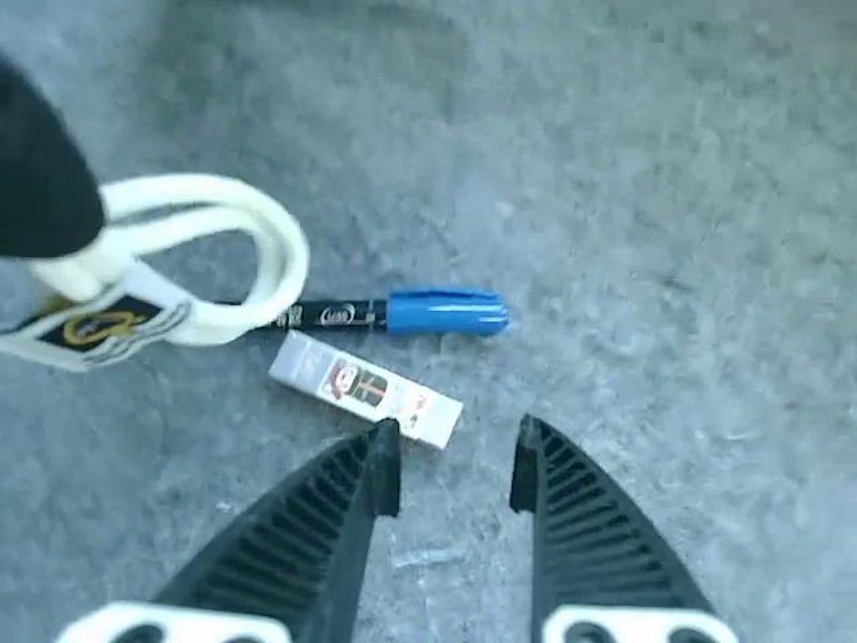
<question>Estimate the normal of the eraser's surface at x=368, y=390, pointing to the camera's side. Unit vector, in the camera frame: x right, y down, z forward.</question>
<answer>(0.00, -0.24, -0.97)</answer>
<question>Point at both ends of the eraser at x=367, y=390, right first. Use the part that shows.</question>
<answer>x=455, y=426 and x=277, y=353</answer>
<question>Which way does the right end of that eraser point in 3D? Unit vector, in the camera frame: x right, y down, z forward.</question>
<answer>(0.92, 0.37, -0.09)</answer>
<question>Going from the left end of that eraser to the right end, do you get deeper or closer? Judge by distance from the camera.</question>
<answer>closer</answer>
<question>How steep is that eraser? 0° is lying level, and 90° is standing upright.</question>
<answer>0°</answer>
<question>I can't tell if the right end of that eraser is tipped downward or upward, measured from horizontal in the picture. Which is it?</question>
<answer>downward</answer>
